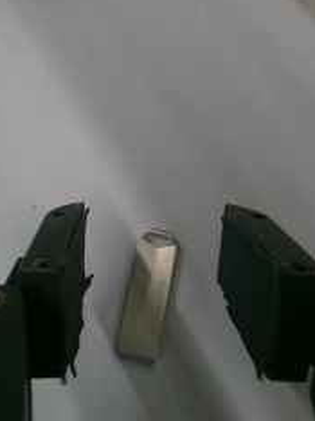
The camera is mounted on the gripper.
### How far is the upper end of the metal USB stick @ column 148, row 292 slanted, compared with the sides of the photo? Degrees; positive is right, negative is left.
12

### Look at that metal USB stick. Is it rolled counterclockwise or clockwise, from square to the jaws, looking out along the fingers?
clockwise

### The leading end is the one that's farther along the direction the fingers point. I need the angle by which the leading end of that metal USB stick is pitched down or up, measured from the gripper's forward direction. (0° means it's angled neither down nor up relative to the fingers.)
49 deg up

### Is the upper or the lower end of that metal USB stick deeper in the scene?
upper

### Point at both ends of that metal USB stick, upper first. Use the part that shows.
column 160, row 230 and column 134, row 357

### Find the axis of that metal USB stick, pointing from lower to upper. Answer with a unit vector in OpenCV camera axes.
x=0.19, y=-0.90, z=0.39

